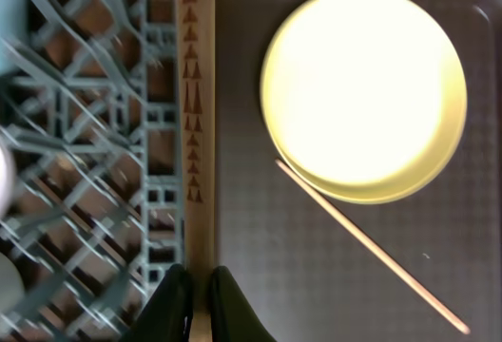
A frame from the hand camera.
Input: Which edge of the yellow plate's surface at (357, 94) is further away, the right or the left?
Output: right
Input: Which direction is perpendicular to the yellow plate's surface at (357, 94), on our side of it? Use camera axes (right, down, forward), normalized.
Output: (0.24, 0.03, -0.97)
